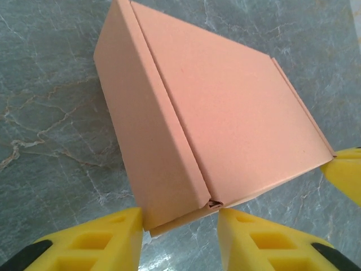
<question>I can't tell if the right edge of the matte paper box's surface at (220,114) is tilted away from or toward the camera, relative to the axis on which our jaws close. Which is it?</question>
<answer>Away from the camera.</answer>
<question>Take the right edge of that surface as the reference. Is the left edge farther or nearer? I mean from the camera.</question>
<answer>Nearer.</answer>
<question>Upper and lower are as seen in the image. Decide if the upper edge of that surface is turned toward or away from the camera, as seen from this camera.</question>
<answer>Away from the camera.</answer>
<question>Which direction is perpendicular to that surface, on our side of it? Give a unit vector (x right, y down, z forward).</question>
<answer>[0.57, -0.44, -0.69]</answer>
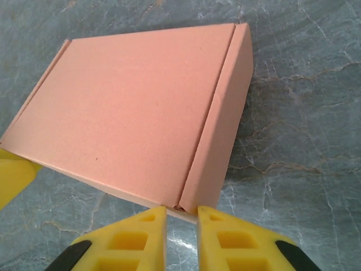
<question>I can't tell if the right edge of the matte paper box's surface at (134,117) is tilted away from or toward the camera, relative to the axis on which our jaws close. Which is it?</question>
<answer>Toward the camera.</answer>
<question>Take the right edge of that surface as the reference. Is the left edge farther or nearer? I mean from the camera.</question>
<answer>Farther.</answer>
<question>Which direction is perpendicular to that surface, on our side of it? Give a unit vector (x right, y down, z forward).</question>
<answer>[-0.38, -0.40, -0.84]</answer>
